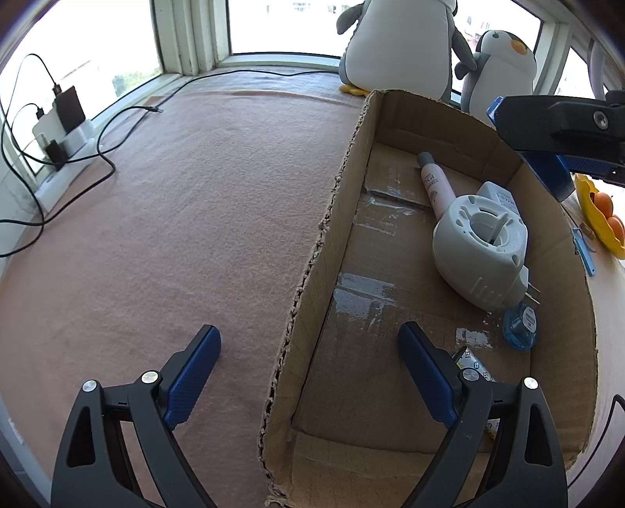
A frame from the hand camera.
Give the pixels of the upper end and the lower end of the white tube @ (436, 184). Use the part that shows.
(423, 152) and (447, 217)
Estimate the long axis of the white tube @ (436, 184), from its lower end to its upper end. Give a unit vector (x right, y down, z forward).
(0.07, -0.87, 0.49)
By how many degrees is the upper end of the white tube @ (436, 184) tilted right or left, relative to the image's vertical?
Left by 20°.
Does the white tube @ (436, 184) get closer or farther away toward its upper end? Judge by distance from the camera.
Farther away.
